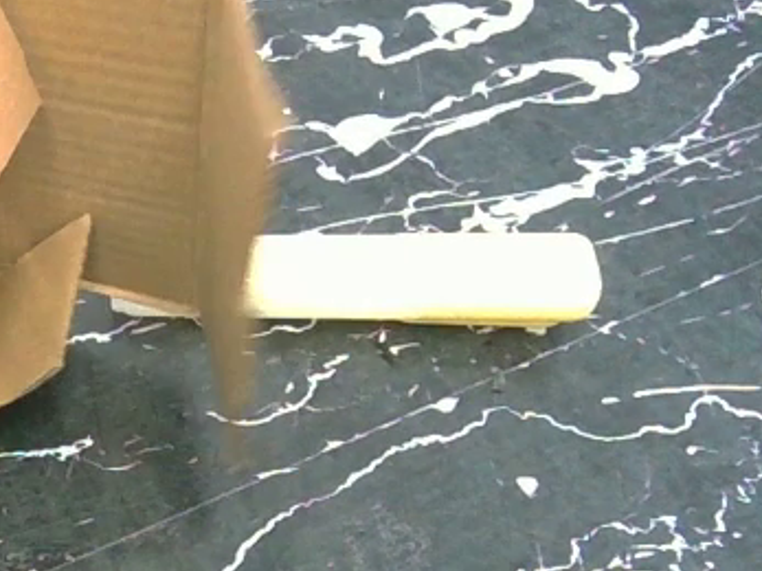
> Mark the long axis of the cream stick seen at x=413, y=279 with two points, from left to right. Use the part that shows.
x=246, y=277 and x=602, y=282
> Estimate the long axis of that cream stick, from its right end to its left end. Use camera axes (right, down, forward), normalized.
(-0.98, -0.05, -0.19)
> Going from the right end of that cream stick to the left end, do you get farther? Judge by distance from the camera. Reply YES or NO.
NO
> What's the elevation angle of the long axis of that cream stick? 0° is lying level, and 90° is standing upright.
3 degrees
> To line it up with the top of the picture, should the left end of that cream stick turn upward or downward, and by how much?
turn it down by 1 degree
